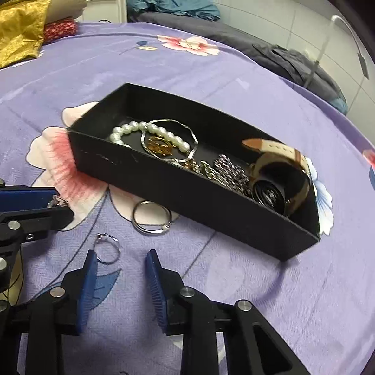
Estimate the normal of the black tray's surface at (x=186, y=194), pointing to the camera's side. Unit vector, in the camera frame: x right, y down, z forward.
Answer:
[-0.27, 0.70, -0.66]
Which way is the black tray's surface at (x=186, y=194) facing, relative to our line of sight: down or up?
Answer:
Down
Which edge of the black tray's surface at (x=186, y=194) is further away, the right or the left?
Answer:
Left
